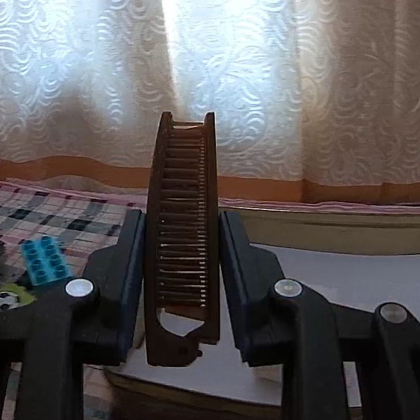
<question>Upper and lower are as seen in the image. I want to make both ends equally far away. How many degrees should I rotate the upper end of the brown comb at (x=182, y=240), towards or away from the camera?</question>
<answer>Turn it 24° towards the camera</answer>
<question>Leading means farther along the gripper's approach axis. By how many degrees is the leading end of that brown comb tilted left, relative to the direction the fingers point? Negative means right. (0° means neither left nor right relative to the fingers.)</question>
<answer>-1</answer>
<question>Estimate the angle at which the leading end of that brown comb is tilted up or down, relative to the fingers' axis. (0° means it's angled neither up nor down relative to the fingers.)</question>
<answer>36° up</answer>
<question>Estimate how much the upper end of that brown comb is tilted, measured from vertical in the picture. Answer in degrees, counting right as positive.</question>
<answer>1</answer>
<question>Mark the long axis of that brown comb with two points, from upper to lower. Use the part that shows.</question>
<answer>(x=184, y=112) and (x=180, y=367)</answer>
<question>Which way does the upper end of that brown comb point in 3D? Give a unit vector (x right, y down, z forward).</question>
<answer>x=-0.03, y=-0.90, z=0.43</answer>
